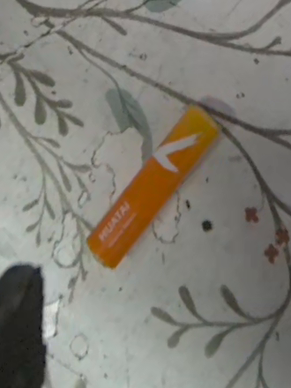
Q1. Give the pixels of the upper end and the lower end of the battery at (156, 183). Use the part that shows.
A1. (209, 114) and (97, 258)

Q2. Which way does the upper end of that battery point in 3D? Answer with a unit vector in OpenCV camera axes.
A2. (0.65, -0.74, -0.17)

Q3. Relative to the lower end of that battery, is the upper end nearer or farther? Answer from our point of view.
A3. nearer

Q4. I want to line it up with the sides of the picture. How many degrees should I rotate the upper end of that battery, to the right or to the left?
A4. turn it left by 38°

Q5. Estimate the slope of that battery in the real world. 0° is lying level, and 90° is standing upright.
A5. 1°

